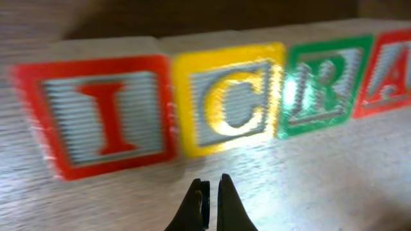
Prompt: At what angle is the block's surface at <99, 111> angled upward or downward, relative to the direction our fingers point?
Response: 4 degrees downward.

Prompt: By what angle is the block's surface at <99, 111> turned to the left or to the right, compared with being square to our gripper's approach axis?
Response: 18 degrees to the right.

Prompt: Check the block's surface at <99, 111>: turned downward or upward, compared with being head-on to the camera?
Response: Downward.

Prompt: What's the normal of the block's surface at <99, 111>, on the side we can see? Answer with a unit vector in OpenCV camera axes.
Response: x=0.31, y=0.48, z=-0.82

